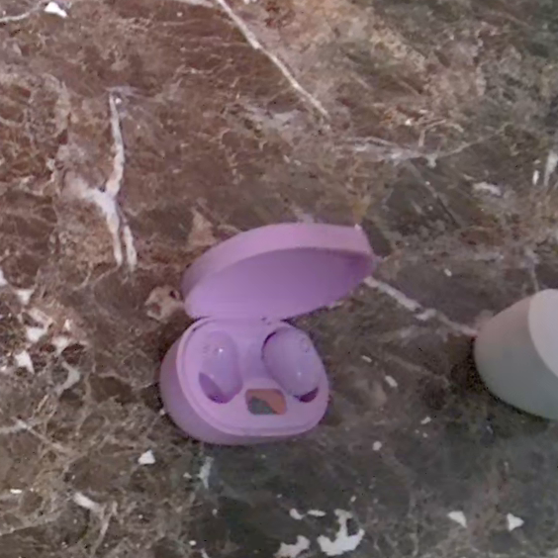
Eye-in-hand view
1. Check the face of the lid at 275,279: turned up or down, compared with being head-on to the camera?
down
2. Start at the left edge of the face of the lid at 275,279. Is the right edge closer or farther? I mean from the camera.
farther
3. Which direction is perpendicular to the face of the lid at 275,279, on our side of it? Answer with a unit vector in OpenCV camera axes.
(0.29, 0.85, -0.44)
